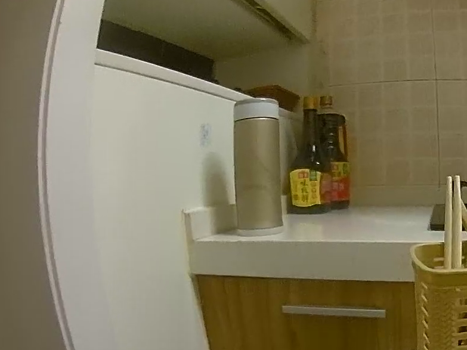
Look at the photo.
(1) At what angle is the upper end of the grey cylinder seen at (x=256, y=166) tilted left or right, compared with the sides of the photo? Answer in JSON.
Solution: {"direction": "left", "degrees": 2}
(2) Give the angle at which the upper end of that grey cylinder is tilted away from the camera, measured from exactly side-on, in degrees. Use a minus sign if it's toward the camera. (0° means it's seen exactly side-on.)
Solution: 3
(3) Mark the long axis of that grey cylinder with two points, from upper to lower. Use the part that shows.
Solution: (x=256, y=98) and (x=260, y=234)
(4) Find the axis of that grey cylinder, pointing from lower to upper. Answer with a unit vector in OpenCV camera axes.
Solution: x=-0.05, y=-1.00, z=0.03
